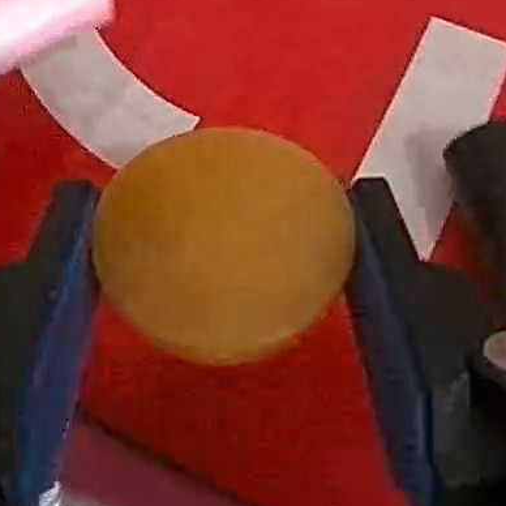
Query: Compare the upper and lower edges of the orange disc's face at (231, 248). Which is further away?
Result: the upper edge
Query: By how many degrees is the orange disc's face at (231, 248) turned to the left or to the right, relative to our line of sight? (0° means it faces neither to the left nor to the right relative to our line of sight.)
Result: 5 deg to the left
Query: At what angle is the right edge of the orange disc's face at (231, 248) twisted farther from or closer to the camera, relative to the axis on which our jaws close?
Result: 5 deg closer to the camera
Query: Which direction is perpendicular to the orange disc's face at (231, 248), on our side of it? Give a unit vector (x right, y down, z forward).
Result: (-0.05, -0.33, -0.94)
